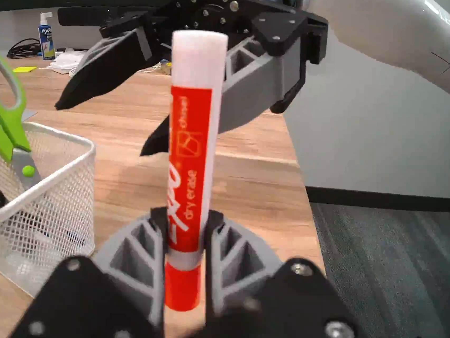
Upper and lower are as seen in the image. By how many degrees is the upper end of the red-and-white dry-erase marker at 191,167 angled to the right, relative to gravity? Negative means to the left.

0

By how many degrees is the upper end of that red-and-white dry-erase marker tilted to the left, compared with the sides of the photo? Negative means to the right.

-4

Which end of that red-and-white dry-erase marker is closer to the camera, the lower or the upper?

the upper end

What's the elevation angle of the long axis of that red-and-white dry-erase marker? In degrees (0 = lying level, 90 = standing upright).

81 deg

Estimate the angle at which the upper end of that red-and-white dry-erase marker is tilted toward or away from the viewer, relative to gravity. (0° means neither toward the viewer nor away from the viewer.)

away from the viewer by 9 deg

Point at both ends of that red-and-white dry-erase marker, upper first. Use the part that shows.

200,30 and 181,311

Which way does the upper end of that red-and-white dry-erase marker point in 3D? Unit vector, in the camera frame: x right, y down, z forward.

[0.11, -0.91, -0.41]

